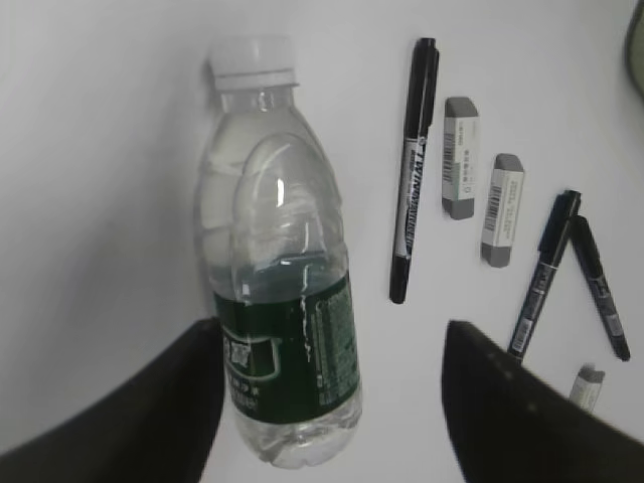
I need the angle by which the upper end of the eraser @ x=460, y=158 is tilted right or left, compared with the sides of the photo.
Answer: right by 3 deg
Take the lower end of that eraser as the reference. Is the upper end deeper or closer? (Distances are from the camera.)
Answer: closer
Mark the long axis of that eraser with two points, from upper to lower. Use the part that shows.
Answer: x=463, y=96 and x=457, y=218
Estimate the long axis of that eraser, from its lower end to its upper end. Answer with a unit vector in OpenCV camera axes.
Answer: x=-0.03, y=-0.95, z=-0.31
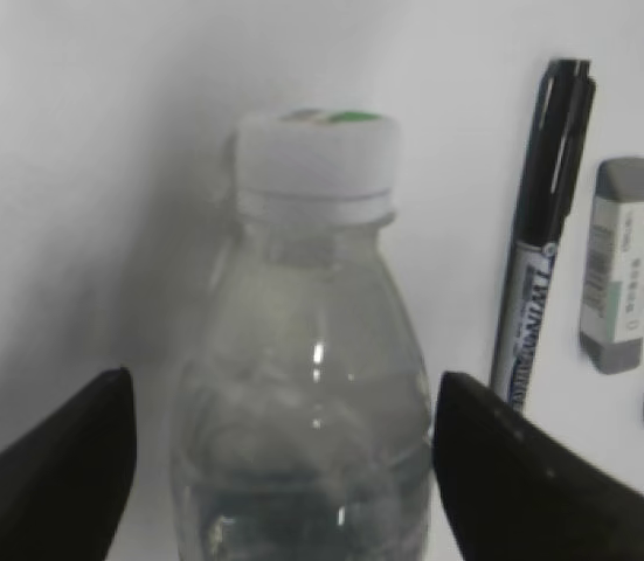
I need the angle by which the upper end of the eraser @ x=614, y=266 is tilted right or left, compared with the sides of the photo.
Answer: right by 4 deg
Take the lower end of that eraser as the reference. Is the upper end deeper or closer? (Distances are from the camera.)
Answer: closer
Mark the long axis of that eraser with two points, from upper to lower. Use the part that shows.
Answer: x=621, y=158 and x=607, y=373
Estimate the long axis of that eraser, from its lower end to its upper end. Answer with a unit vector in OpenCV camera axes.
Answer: x=-0.11, y=-0.92, z=-0.38
